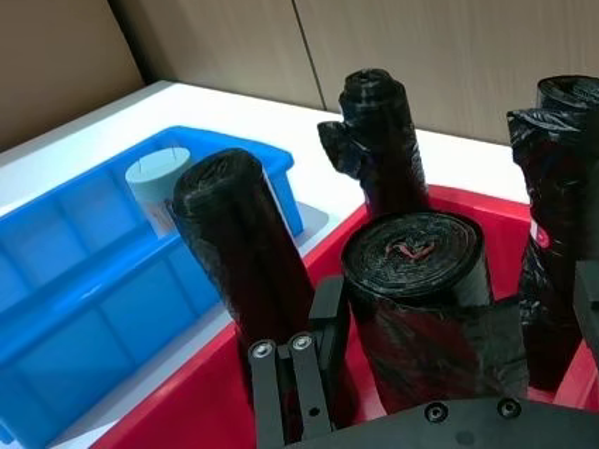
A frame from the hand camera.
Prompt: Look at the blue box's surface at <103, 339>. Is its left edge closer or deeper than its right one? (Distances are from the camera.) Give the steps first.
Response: Normal (right, down, forward): [0.68, 0.31, -0.66]
Result: closer

